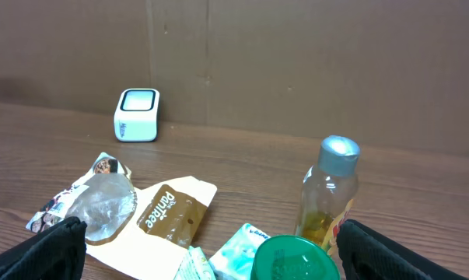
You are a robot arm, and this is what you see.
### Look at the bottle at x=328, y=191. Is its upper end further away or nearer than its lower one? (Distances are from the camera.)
nearer

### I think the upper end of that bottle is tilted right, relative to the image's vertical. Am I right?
yes

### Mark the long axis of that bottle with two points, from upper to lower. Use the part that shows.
x=345, y=137 and x=311, y=247

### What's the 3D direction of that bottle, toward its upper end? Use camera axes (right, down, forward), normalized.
x=0.14, y=-0.93, z=-0.33

